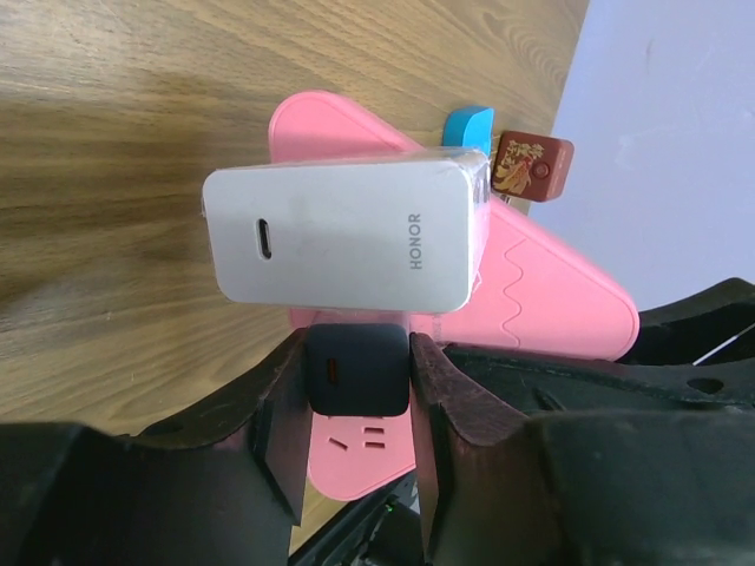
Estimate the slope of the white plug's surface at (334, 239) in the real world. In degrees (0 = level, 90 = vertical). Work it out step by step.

Normal (right, down, forward): x=-0.30, y=0.33, z=-0.90
Up: x=0.82, y=0.32, z=-0.47
Result: 74 deg

